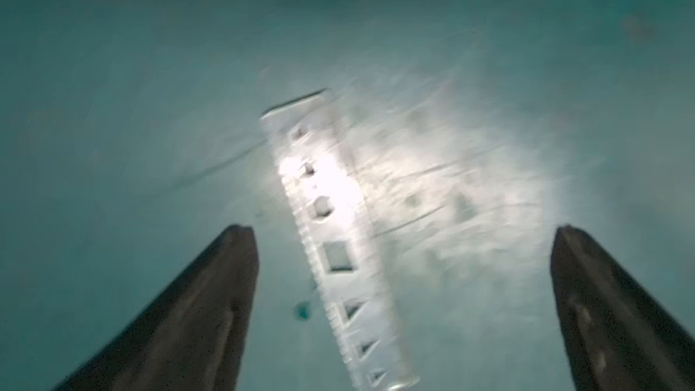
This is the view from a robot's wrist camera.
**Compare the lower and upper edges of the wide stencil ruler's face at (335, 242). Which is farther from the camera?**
lower

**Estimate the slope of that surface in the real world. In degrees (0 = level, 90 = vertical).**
0°

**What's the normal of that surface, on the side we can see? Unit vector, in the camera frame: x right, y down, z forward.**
(0.06, 0.47, -0.88)

